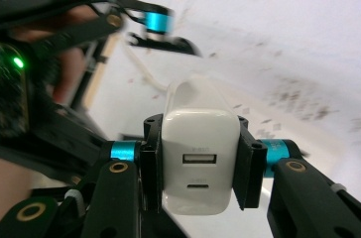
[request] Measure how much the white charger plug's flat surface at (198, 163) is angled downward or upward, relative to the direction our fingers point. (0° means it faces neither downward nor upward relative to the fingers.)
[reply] downward by 1 degree
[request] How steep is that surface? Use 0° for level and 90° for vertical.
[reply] 48 degrees
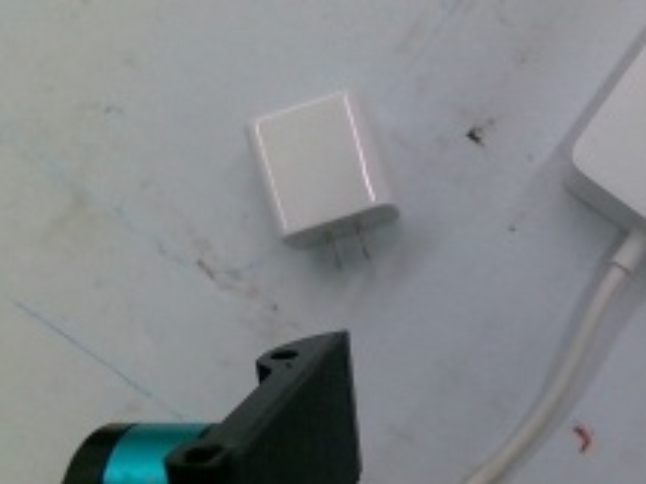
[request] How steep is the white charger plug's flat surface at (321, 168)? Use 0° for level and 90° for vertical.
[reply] 2 degrees
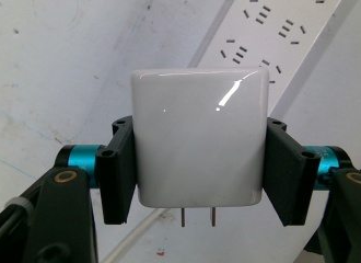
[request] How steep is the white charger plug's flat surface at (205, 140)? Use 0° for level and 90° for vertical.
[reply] 5 degrees
